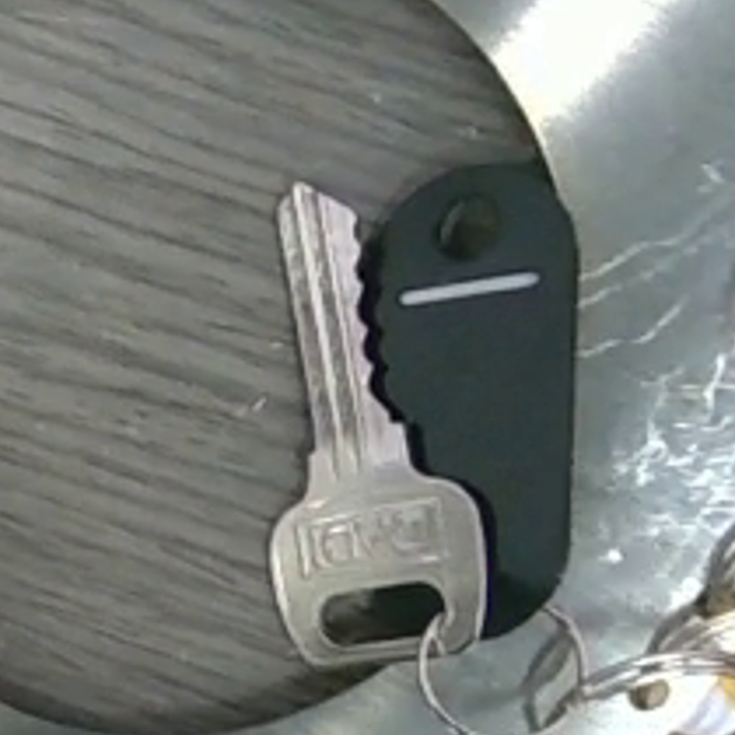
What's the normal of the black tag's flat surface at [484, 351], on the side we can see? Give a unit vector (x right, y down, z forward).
[0.06, -0.08, -1.00]
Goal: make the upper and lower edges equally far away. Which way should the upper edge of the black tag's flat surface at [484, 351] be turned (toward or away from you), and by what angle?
turn it toward me by 5°
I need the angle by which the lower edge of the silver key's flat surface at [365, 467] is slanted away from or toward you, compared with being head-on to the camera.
away by 5°
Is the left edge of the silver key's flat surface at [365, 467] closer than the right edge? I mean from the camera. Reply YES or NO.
NO
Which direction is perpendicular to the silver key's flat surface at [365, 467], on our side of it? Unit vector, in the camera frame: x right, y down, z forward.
[-0.14, 0.02, -0.99]
